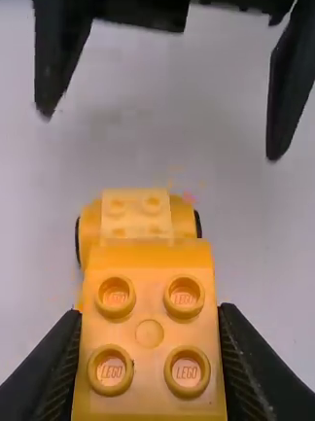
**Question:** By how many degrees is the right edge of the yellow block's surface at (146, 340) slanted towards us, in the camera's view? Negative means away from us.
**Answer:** 2

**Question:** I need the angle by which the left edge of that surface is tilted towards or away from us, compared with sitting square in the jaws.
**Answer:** away by 2 degrees

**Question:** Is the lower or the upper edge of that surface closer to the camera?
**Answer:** lower

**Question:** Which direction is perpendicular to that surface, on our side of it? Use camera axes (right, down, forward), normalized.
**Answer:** x=-0.01, y=-0.57, z=-0.82

